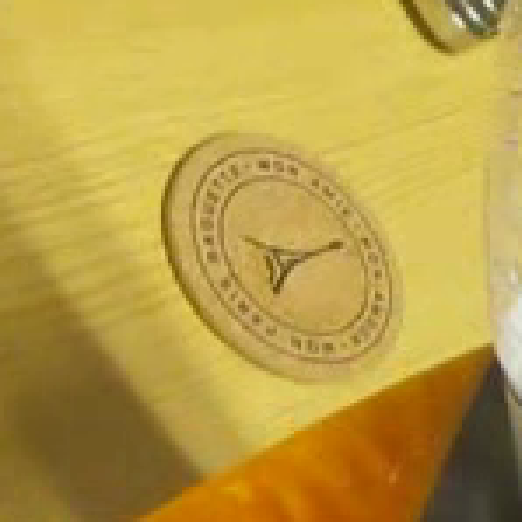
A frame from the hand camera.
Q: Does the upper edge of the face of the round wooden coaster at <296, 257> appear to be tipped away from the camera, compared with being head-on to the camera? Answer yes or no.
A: Yes.
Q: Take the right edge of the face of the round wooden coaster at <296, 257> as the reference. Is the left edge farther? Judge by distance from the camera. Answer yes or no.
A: No.
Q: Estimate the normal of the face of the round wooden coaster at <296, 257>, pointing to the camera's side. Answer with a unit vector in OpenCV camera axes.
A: (0.51, -0.44, -0.74)
